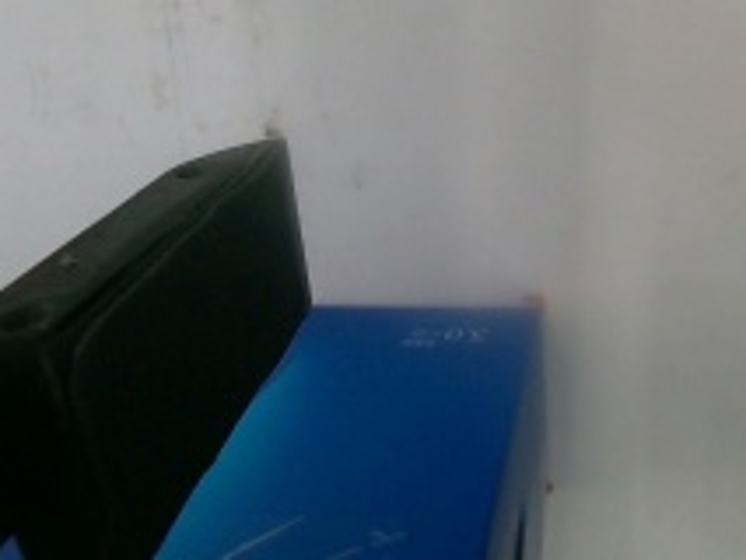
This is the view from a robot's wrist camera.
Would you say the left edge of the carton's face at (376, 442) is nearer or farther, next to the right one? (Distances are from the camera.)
Farther.
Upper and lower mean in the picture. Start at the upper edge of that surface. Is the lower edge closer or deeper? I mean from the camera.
Closer.
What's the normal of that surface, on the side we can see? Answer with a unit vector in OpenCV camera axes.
x=-0.10, y=-0.91, z=-0.40
